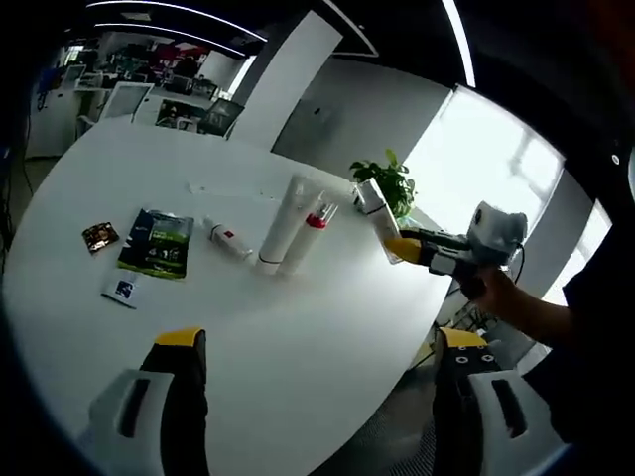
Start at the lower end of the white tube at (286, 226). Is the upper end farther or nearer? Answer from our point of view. nearer
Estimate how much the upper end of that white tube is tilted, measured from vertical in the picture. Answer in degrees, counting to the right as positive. 29
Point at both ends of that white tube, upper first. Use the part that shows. (312, 181) and (262, 272)
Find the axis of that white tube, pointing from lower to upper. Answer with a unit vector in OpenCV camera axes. x=0.50, y=-0.77, z=-0.40
